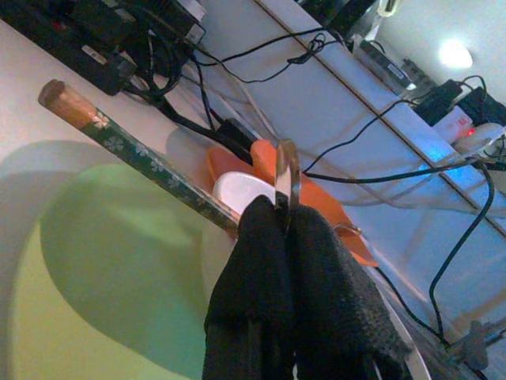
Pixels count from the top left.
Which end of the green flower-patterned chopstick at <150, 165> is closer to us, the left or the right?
left

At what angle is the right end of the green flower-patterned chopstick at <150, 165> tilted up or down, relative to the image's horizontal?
36 degrees down

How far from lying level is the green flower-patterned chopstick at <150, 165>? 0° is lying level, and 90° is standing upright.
14 degrees

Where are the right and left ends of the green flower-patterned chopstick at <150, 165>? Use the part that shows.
<237, 228> and <43, 87>

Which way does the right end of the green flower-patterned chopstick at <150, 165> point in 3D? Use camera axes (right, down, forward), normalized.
x=0.58, y=0.52, z=0.63

